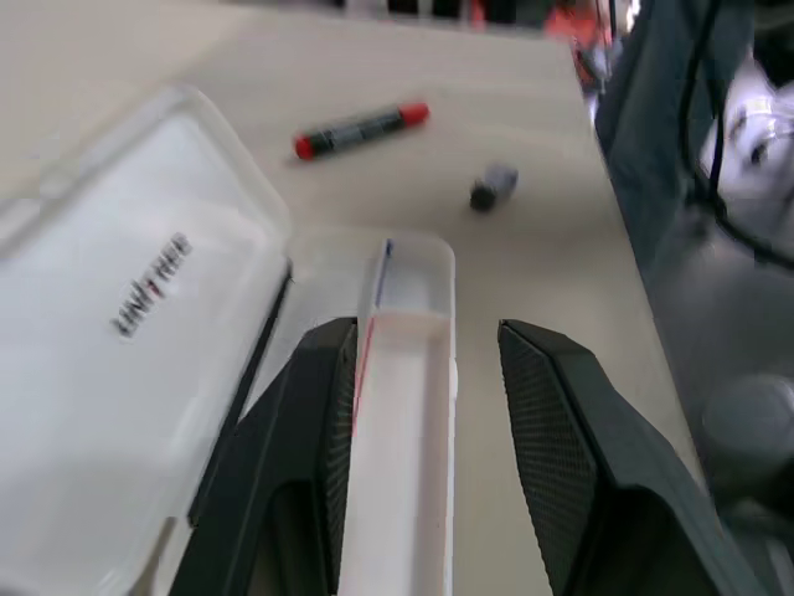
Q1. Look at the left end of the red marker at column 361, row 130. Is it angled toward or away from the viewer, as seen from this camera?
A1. Toward.

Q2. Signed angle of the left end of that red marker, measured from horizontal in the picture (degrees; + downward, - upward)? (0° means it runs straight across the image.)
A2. 18

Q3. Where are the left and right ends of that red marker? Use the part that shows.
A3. column 295, row 151 and column 428, row 109

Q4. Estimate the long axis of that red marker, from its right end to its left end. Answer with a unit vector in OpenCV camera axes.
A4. [-0.77, 0.42, -0.49]

